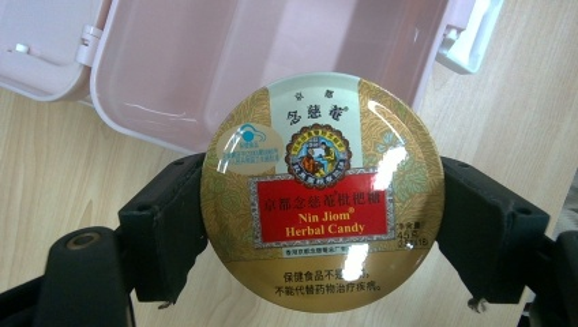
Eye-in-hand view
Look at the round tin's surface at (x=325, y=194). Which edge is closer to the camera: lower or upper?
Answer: Upper
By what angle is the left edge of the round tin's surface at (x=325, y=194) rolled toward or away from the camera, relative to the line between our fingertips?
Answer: Away by 2°
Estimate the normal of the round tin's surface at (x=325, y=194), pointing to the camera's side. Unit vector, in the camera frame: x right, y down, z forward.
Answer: [-0.03, 0.08, -1.00]
